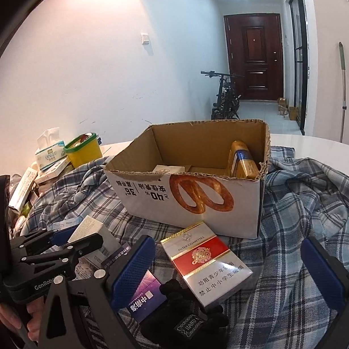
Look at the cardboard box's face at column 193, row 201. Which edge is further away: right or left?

the left edge

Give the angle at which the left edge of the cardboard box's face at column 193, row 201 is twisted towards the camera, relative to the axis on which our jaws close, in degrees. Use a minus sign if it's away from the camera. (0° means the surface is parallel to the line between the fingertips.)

-16

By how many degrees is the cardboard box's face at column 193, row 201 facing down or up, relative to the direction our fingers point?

down by 27 degrees

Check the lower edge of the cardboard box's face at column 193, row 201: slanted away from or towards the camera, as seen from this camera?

away from the camera

